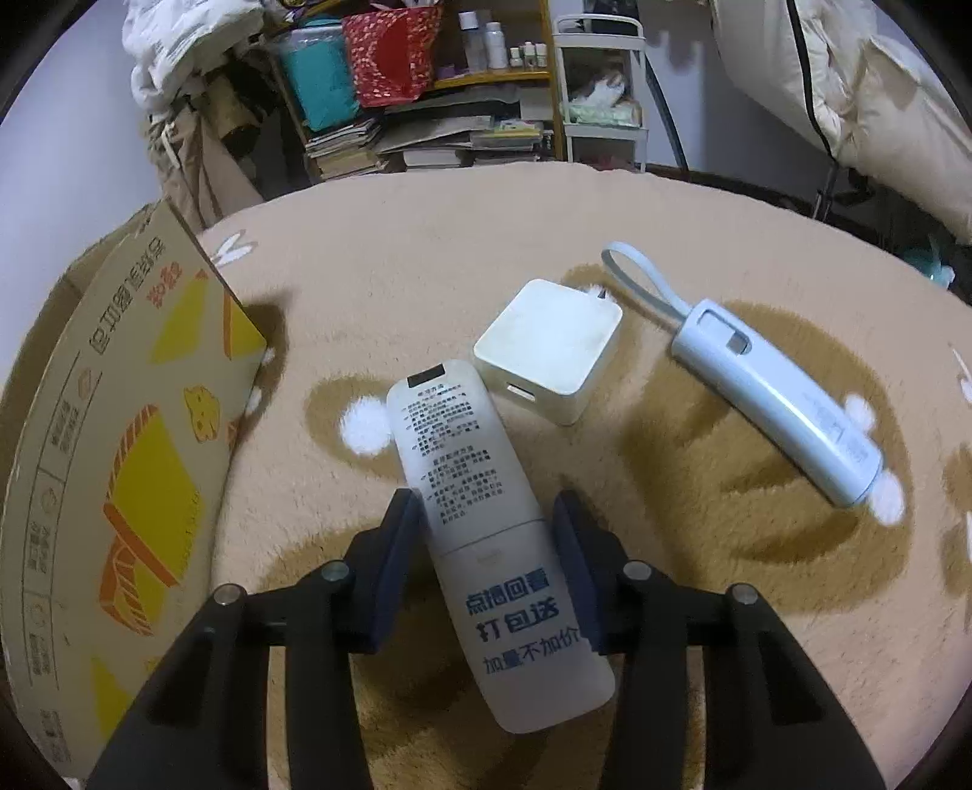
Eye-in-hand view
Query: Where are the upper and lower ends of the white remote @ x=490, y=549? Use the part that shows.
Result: x=430, y=366 and x=557, y=725
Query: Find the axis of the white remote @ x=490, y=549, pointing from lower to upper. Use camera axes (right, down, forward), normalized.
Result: x=-0.32, y=-0.79, z=0.53
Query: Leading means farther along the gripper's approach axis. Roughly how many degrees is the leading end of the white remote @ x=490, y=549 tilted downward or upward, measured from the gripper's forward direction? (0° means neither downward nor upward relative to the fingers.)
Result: up by 42°
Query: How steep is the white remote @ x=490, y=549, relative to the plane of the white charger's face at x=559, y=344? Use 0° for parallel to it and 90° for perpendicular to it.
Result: 0°
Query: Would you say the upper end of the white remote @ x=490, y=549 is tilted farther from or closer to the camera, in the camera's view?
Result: farther
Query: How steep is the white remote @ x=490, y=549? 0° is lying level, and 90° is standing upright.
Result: 1°
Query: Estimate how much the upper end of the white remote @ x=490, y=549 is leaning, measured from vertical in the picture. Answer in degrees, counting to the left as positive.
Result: 20
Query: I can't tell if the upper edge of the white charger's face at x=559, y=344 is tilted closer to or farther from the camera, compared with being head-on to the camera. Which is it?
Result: farther
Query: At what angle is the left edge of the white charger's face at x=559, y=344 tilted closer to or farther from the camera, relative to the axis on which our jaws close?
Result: farther by 9°
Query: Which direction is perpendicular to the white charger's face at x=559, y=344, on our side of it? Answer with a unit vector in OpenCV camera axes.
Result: x=-0.15, y=-0.51, z=-0.85
